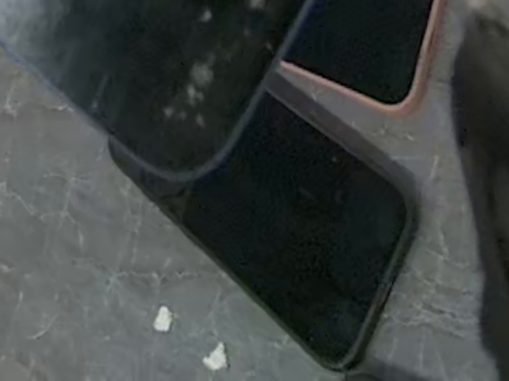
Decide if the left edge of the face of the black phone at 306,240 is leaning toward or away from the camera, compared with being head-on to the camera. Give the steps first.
Normal (right, down, forward): (-0.38, -0.24, -0.89)
Result: Away
